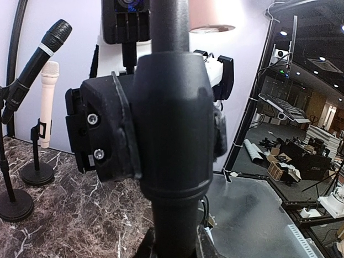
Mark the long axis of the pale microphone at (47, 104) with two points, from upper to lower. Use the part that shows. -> (53, 61) and (44, 147)
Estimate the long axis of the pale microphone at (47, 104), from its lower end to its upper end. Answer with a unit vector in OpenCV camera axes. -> (0.30, -0.90, -0.30)
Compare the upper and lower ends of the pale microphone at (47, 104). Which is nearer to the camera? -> the upper end
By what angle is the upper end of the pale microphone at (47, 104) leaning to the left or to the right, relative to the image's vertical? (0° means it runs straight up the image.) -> 6 degrees to the right
